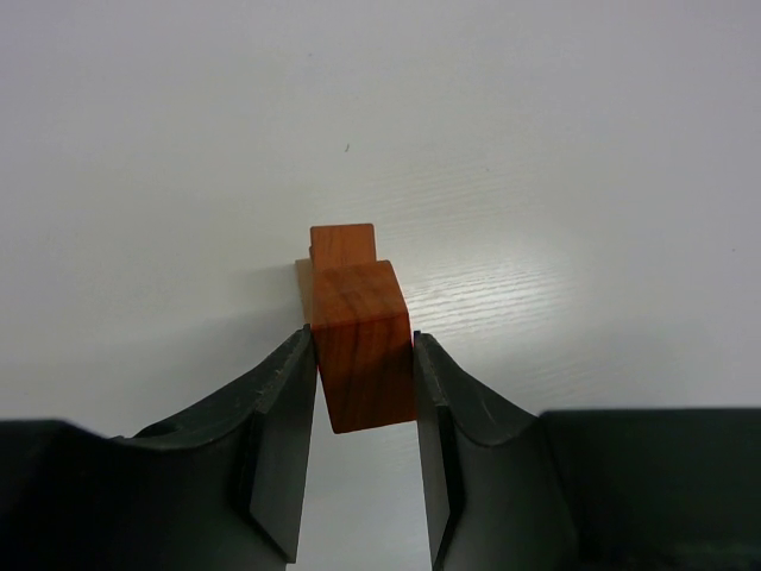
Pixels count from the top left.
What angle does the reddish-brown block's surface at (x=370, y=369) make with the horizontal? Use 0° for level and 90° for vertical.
31°.
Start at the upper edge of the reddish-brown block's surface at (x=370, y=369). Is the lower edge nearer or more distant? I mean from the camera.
More distant.
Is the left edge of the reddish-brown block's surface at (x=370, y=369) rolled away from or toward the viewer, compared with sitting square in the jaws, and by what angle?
Toward by 6°.
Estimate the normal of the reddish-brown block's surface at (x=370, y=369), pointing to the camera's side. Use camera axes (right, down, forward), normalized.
(0.11, 0.42, -0.90)
